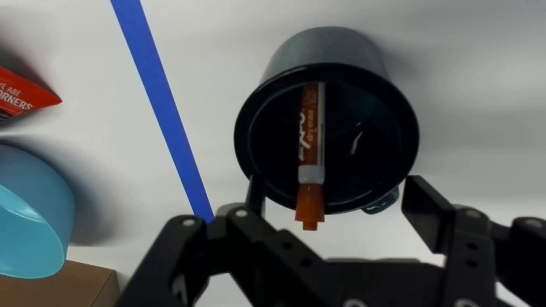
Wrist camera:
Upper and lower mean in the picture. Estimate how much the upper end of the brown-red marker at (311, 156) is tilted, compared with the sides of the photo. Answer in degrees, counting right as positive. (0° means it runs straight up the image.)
1
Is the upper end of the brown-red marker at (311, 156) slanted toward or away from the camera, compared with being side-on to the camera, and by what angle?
5° away from the camera
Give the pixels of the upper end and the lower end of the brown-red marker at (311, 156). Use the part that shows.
(313, 82) and (309, 230)
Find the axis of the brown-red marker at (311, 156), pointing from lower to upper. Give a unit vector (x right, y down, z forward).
[0.03, -1.00, 0.08]
